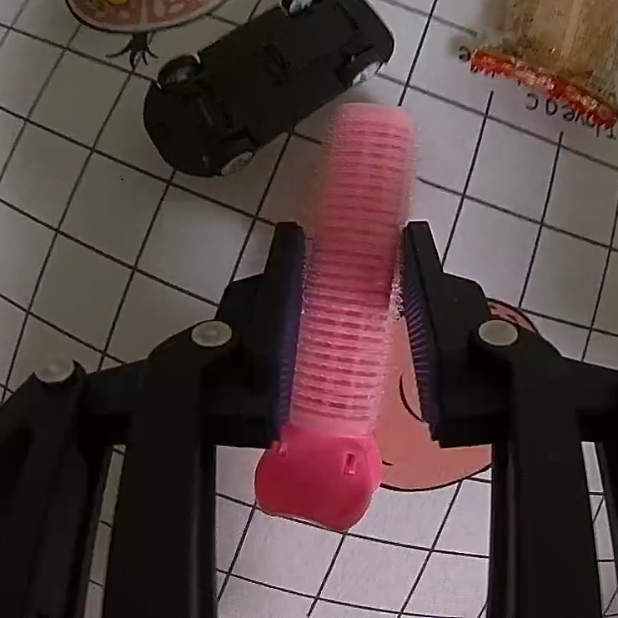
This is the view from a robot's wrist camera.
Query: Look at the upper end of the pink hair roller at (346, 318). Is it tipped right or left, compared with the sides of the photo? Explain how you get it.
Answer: Ends: upper (377, 104); lower (311, 526)
Result: Right.
